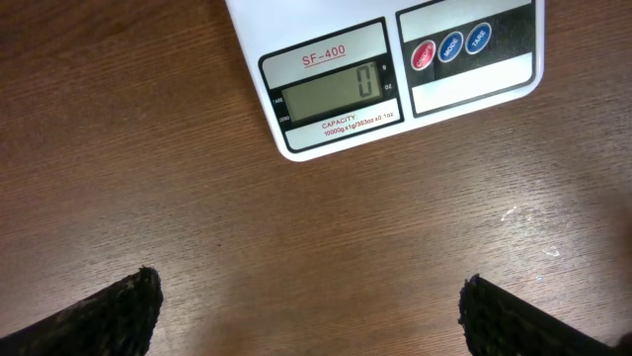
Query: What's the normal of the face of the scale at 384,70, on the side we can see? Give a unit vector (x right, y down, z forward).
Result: [0.03, 0.40, -0.92]
